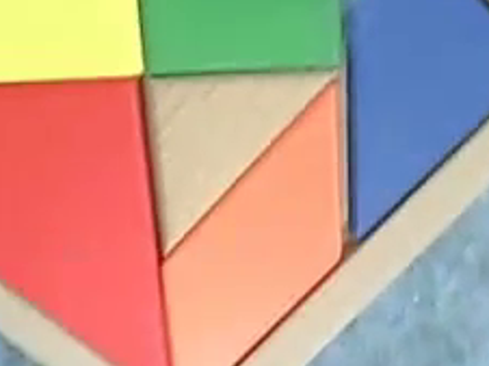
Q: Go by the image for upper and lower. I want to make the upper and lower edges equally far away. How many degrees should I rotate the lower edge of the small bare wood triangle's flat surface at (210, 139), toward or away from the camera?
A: turn it toward the camera by 16°
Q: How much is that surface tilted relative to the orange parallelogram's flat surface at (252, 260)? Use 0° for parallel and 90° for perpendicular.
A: 0°
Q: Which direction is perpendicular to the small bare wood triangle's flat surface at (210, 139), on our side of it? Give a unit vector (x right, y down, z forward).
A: [0.01, 0.32, -0.95]
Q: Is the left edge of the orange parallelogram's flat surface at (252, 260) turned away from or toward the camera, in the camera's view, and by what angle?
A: toward by 1°
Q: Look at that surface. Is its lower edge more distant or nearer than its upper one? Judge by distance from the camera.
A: more distant
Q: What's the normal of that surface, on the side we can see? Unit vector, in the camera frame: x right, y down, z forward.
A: [0.02, 0.33, -0.95]
